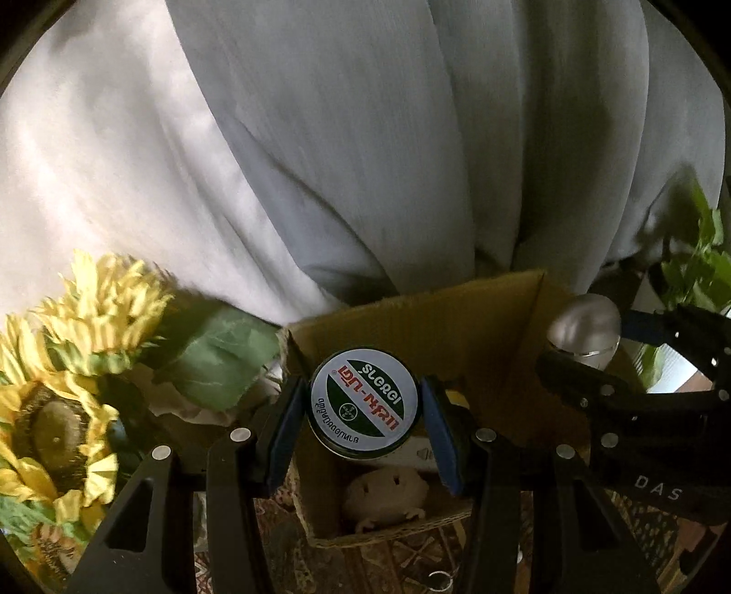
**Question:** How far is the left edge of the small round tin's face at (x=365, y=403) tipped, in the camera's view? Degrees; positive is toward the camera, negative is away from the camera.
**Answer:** 5

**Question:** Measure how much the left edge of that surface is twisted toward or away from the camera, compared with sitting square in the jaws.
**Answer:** toward the camera by 4 degrees

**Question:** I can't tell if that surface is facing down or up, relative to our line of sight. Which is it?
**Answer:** up

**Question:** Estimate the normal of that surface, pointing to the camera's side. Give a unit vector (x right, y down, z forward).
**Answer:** (0.09, -0.50, -0.86)

